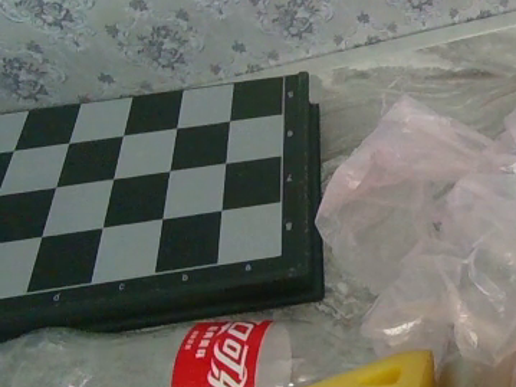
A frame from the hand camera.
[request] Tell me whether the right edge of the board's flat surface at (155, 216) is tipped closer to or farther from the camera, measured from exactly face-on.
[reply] Closer
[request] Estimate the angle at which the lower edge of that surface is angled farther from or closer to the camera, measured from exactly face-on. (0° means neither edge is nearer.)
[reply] 33 deg closer
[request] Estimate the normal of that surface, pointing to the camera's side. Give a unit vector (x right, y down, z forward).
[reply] [-0.31, -0.53, -0.79]
